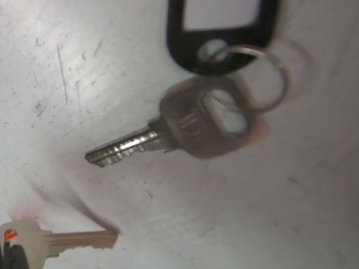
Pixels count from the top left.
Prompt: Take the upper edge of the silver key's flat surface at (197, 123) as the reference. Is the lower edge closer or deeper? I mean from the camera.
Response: deeper

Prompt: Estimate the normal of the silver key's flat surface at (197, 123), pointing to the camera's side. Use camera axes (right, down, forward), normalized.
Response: (-0.02, 0.48, -0.88)

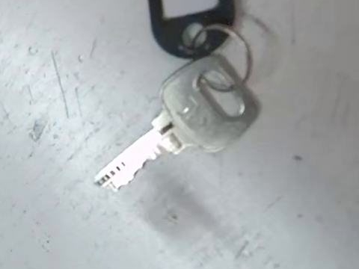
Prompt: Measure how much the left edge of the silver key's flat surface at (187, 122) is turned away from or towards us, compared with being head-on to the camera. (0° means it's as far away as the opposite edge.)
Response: 10 deg away from us

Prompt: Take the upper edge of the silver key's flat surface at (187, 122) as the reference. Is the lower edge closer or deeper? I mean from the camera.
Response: deeper

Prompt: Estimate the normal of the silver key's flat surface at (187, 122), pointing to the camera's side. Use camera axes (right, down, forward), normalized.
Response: (-0.18, 0.27, -0.94)

